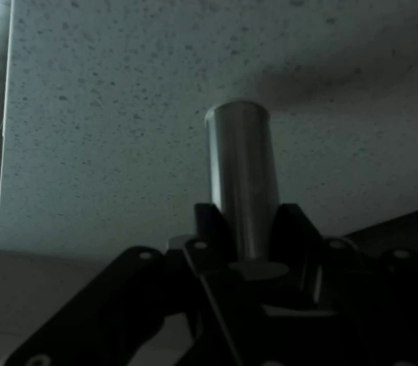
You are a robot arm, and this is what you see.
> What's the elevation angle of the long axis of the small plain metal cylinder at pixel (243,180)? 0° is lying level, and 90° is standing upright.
84 degrees.
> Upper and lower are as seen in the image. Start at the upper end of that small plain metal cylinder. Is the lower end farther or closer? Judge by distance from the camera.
Closer.
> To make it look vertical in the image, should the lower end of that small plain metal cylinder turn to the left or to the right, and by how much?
Turn it 6 degrees left.
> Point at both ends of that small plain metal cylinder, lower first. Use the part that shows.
(252,261) and (235,100)
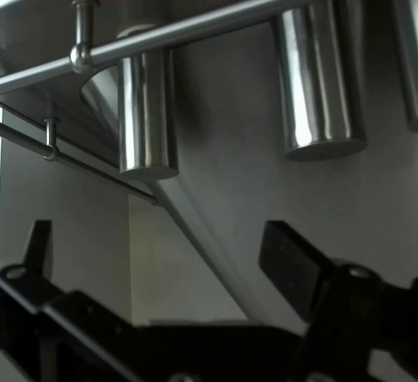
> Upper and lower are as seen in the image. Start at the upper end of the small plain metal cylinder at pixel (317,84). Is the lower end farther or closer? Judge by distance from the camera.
Closer.
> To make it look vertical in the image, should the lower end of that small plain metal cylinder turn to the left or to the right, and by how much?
Turn it 6 degrees left.
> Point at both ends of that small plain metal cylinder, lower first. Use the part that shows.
(325,159) and (309,4)
